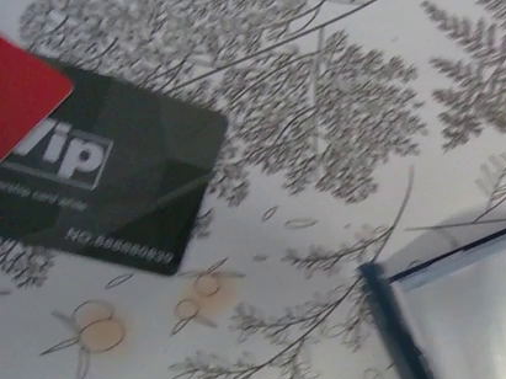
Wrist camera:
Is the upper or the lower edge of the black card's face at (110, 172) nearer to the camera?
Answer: the lower edge
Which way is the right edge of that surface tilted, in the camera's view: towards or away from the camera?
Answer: towards the camera
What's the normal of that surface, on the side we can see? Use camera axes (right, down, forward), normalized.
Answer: (-0.15, -0.23, -0.96)
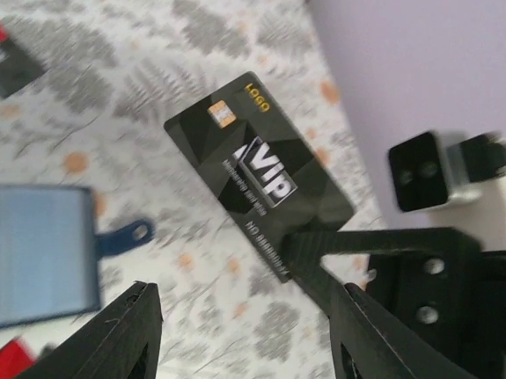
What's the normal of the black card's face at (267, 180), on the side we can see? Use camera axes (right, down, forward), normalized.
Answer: (0.27, -0.11, -0.96)
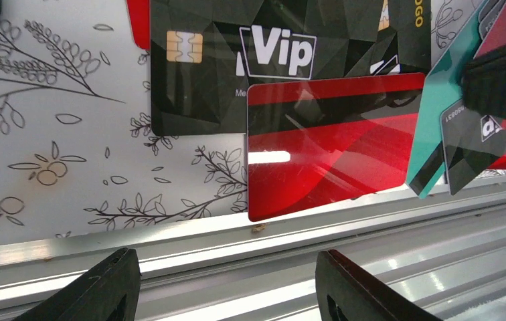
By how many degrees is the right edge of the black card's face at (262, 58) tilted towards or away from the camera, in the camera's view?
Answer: away from the camera by 29°
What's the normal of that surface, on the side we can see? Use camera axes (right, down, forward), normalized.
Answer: (0.45, 0.30, -0.84)
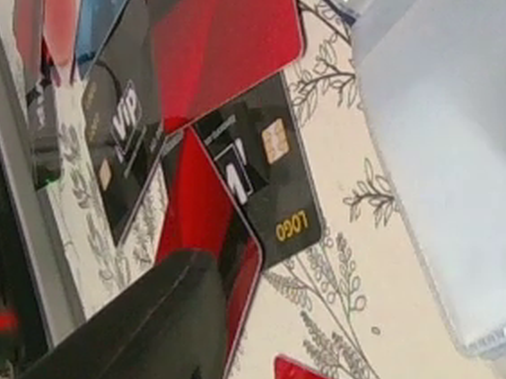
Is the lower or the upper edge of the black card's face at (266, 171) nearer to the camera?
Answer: the upper edge
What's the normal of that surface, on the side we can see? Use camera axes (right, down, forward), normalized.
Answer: (-0.88, 0.13, -0.45)
